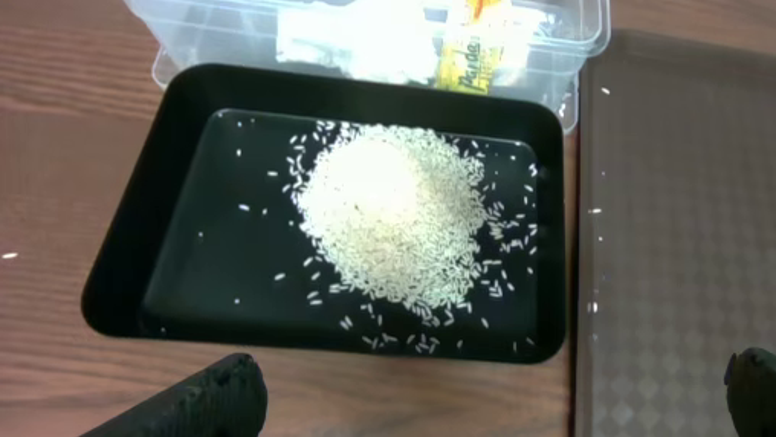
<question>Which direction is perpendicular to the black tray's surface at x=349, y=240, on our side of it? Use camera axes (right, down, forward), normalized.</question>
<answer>[-0.05, -0.39, -0.92]</answer>
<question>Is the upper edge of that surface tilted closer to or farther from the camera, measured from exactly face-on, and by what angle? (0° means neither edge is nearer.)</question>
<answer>21 deg farther</answer>
